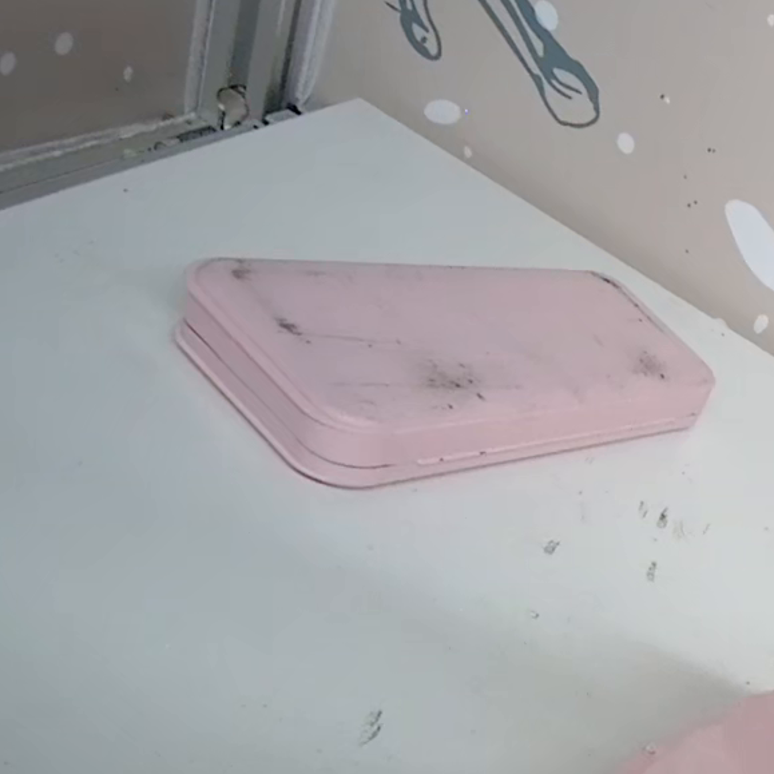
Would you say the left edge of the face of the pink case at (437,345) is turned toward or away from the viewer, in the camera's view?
toward
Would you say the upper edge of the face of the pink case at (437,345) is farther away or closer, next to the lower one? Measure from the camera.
farther away
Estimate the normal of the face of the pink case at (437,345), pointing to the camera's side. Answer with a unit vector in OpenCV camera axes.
(0.25, -0.80, -0.55)
